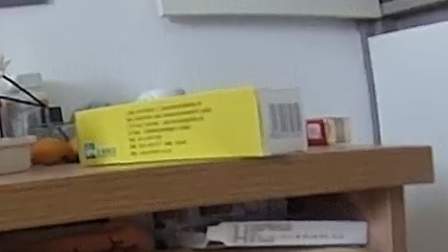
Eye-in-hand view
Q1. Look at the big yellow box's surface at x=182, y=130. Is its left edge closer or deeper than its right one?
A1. Deeper.

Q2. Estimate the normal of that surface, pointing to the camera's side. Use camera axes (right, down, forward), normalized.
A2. (-0.59, 0.04, -0.80)

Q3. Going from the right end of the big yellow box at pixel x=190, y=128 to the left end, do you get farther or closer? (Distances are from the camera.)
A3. Farther.

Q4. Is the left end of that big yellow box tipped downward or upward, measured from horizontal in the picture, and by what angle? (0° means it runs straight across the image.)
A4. Down by 5 degrees.

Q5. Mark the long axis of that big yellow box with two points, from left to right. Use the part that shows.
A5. x=77, y=140 and x=303, y=120

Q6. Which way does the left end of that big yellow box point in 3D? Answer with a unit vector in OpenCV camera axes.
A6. (-0.82, 0.08, 0.57)

